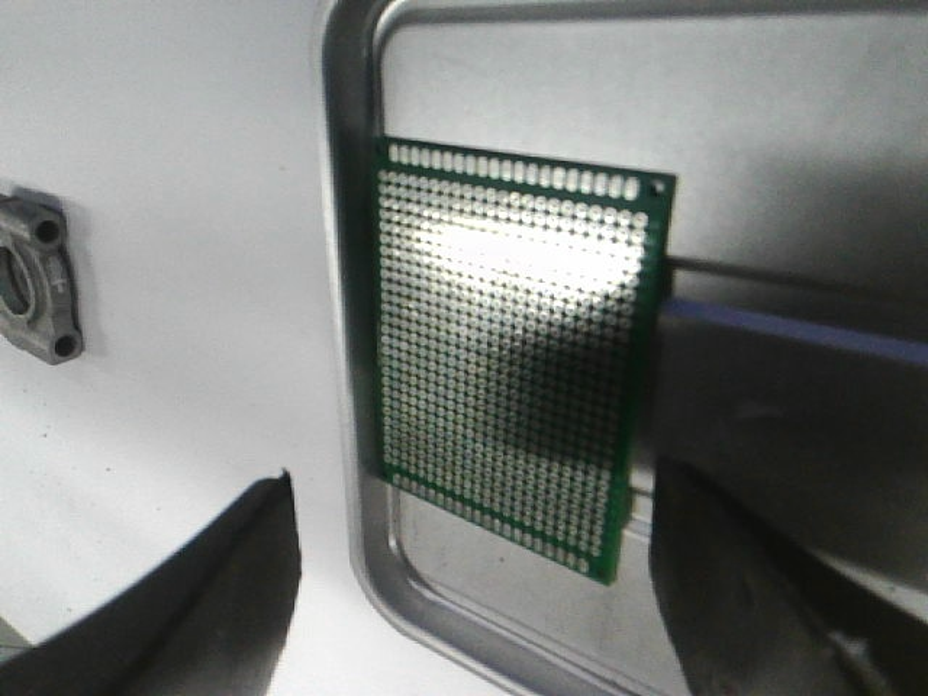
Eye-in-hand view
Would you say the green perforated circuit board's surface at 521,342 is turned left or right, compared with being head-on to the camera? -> Left.
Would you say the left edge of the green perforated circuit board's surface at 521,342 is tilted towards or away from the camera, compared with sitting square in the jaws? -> Away.
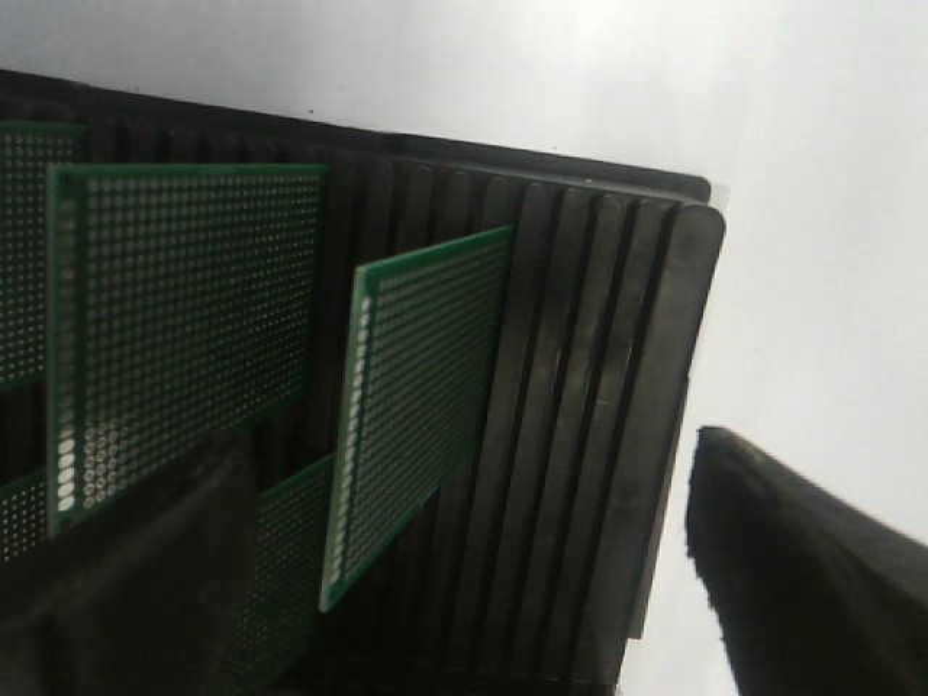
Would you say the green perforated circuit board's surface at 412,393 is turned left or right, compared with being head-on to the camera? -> Right.
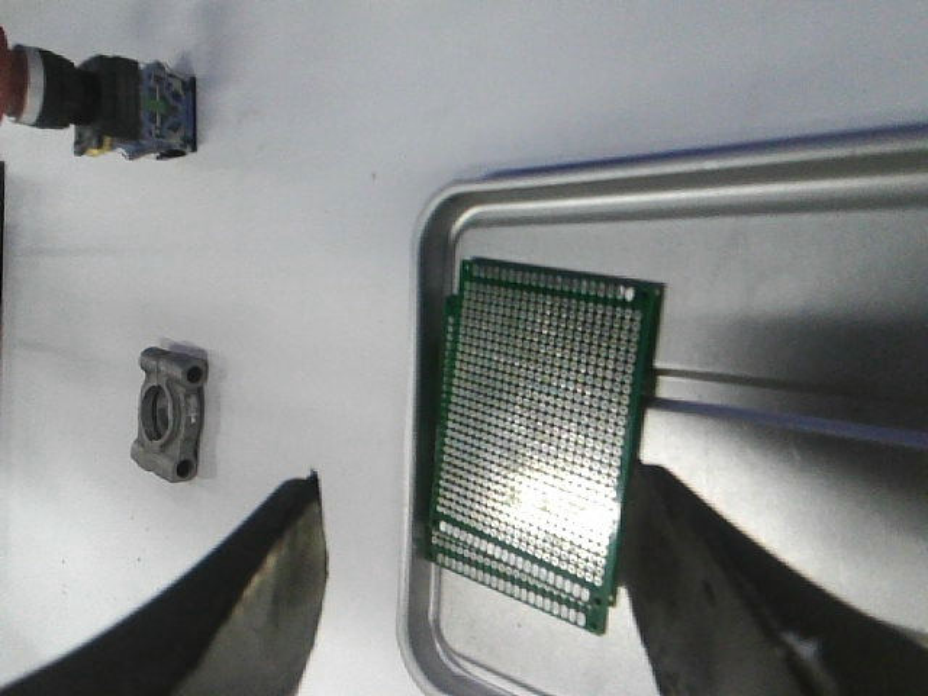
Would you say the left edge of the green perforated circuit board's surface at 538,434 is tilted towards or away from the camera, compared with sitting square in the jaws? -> Away.
